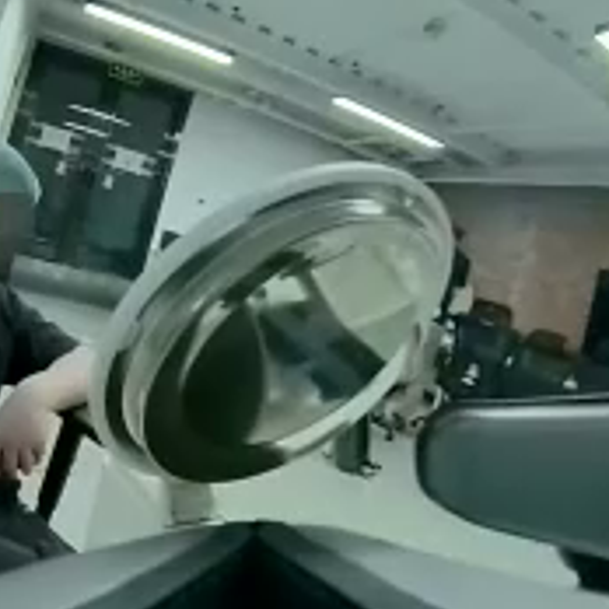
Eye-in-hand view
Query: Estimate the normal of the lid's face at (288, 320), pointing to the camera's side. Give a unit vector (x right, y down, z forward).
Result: x=0.56, y=0.54, z=-0.62
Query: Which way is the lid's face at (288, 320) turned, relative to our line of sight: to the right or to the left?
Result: Right
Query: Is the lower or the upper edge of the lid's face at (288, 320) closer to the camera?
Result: Upper
